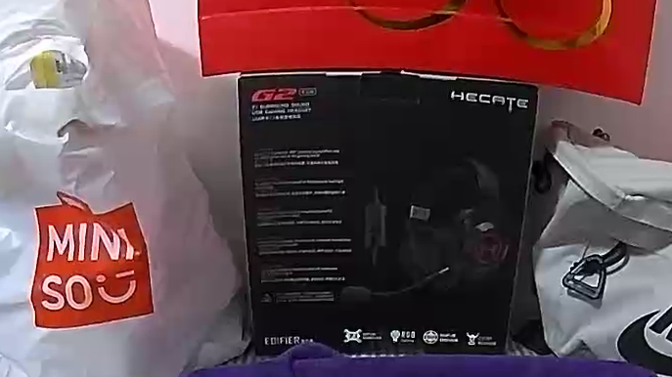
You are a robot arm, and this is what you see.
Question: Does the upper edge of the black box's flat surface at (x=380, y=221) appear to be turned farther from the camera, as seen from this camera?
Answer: No.

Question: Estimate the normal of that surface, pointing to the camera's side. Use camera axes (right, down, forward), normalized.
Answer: (-0.01, 0.21, -0.98)

